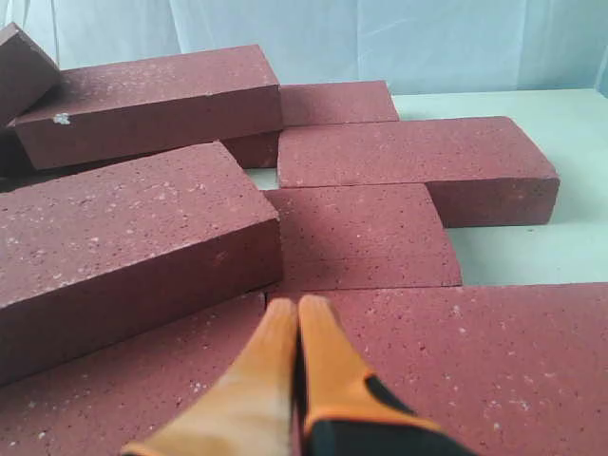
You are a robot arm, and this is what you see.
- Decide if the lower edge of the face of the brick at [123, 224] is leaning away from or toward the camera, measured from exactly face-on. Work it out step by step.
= Normal (right, down, forward): [-0.06, -0.78, -0.62]
Result: toward
